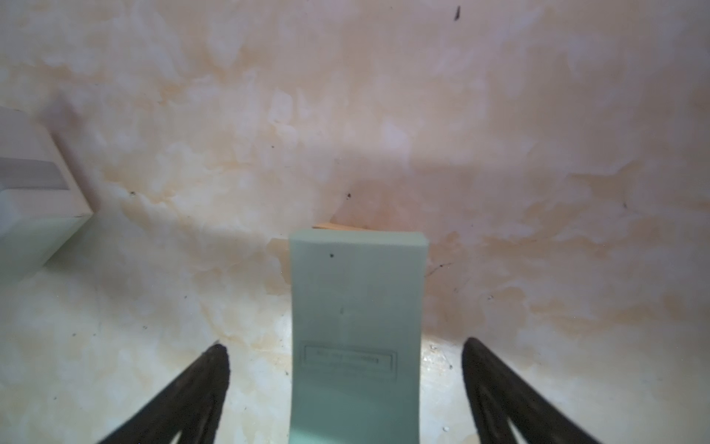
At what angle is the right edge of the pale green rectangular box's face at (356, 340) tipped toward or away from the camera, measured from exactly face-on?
7 deg toward

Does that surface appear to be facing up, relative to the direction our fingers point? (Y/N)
Y

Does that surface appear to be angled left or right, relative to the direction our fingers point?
Left

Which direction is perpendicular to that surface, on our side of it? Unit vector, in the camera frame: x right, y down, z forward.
x=-0.10, y=0.05, z=-0.99

